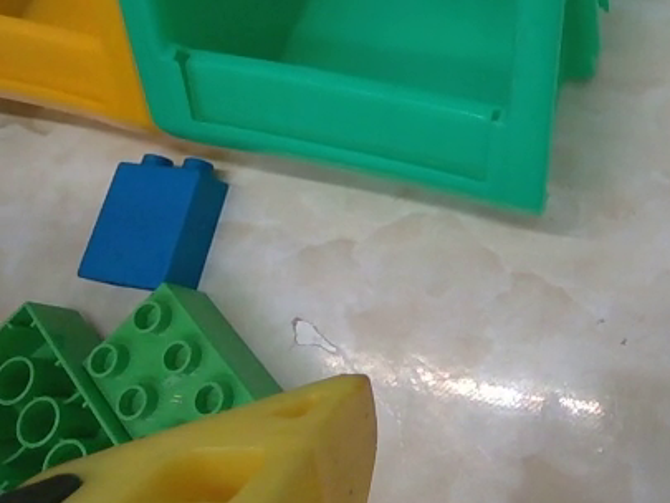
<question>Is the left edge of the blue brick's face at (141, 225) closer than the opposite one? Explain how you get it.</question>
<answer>Normal (right, down, forward): x=-0.43, y=-0.22, z=-0.88
Result: No</answer>
